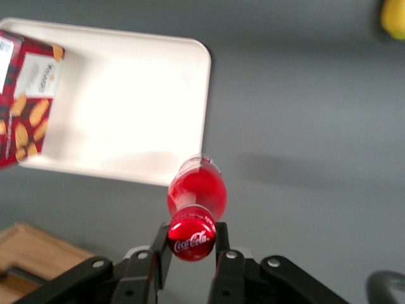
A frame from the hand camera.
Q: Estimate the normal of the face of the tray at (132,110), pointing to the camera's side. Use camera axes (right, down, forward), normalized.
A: [-0.07, 0.24, -0.97]
